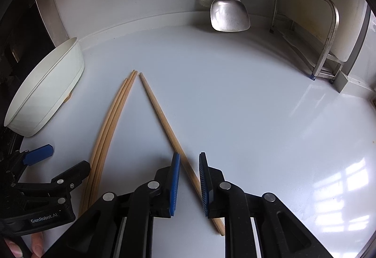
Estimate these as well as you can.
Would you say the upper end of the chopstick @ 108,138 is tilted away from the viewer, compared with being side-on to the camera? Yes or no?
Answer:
yes
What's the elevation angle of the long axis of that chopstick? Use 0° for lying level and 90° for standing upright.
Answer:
0°
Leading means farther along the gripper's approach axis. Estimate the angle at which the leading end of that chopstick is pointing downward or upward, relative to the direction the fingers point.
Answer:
upward by 43°
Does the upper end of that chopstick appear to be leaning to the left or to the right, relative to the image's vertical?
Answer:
to the right
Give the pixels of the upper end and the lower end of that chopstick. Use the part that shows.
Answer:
136,71 and 92,207
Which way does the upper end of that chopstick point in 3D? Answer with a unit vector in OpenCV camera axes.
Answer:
[0.08, -0.86, 0.50]
